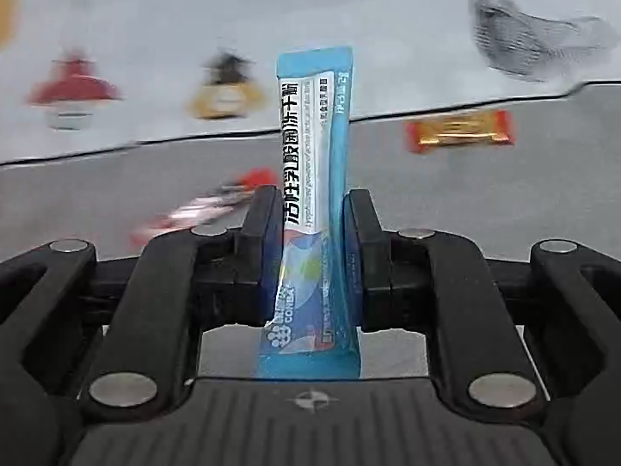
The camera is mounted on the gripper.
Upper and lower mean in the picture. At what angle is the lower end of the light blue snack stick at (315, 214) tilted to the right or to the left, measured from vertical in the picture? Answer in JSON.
{"direction": "left", "degrees": 1}
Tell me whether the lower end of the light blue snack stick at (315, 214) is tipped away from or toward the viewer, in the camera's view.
toward
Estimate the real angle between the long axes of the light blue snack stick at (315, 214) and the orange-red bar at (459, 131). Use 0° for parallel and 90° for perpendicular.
89 degrees
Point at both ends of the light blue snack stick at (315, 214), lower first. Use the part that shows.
(313, 381) and (318, 47)
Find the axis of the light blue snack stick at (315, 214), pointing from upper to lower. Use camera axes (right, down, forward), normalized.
(-0.02, 0.78, -0.63)
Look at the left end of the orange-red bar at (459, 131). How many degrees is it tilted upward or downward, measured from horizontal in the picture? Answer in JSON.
{"direction": "down", "degrees": 6}
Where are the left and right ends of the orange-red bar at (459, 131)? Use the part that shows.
(405, 136) and (514, 125)
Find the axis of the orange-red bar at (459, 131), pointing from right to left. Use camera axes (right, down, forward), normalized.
(-0.99, 0.06, 0.14)
